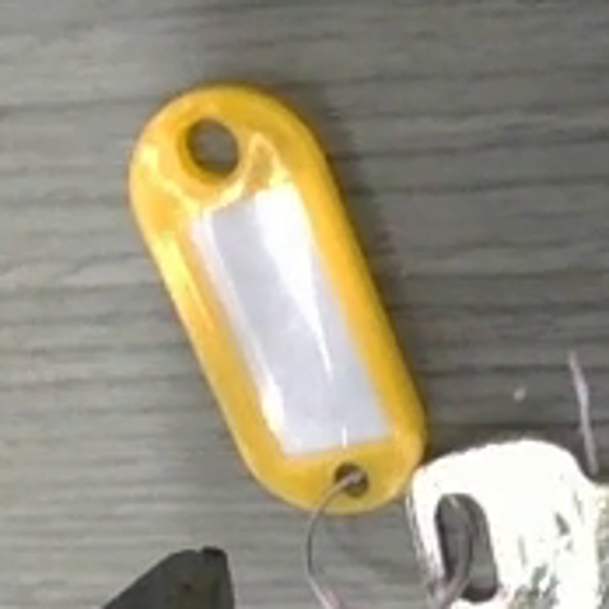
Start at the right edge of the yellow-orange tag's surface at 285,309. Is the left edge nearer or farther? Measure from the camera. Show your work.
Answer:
Normal (right, down, forward): [-0.27, 0.33, -0.91]
Result: farther
